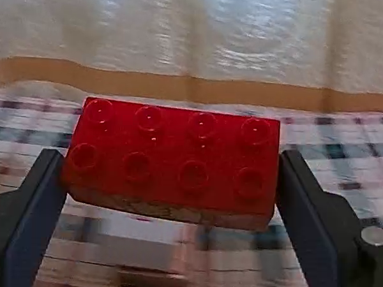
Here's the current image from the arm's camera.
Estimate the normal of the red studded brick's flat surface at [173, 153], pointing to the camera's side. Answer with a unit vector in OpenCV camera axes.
[-0.02, -0.42, -0.91]
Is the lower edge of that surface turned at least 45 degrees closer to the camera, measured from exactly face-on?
no
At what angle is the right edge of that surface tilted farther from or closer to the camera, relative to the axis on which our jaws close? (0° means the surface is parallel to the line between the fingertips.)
4 degrees closer to the camera
